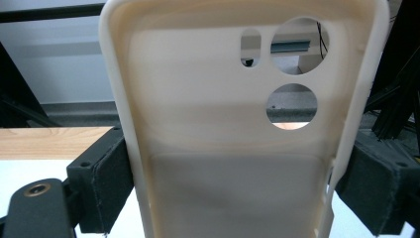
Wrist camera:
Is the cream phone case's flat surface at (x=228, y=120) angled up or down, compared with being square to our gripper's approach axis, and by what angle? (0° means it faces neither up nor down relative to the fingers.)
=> 4 degrees down.
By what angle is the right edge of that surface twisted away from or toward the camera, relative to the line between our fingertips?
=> 2 degrees toward the camera.
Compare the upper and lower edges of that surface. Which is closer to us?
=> The upper edge.
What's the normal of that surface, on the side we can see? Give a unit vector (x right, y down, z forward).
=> x=-0.04, y=0.37, z=-0.93
